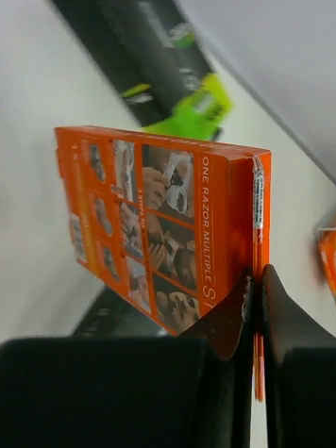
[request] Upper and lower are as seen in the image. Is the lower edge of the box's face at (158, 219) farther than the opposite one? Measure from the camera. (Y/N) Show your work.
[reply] Normal (right, down, forward): [-0.83, 0.23, -0.51]
Result: Y
